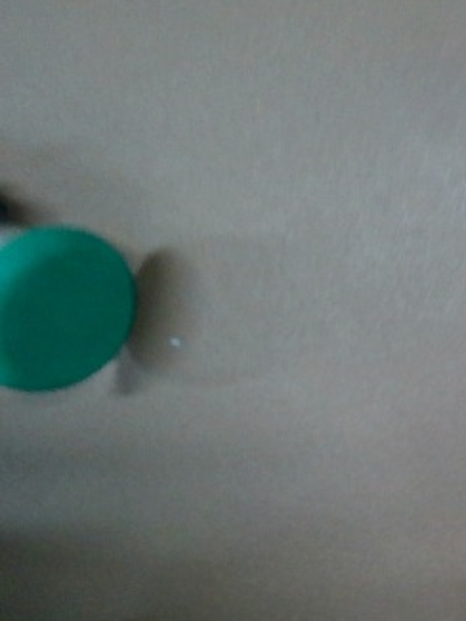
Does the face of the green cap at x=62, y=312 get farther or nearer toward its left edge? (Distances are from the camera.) nearer
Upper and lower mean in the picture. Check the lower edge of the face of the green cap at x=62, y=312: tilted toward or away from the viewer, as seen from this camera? away
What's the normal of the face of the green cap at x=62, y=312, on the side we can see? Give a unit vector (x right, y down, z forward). (0.72, 0.29, -0.63)
